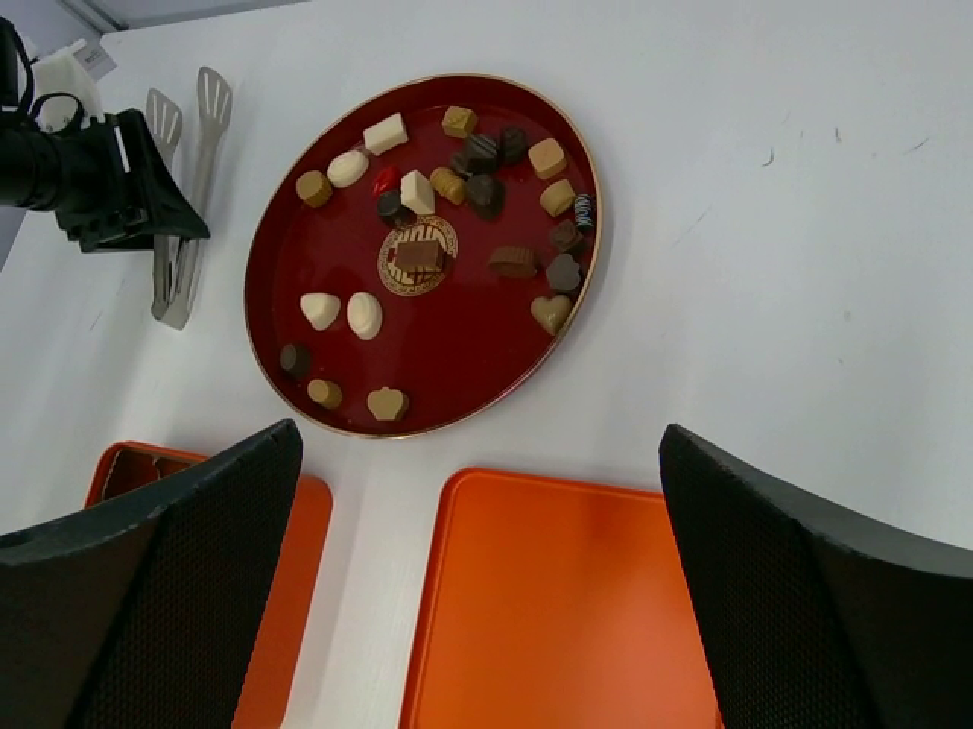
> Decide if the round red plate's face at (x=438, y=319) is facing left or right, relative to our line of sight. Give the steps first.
Normal (right, down, forward): [-0.37, -0.27, -0.89]
Result: left
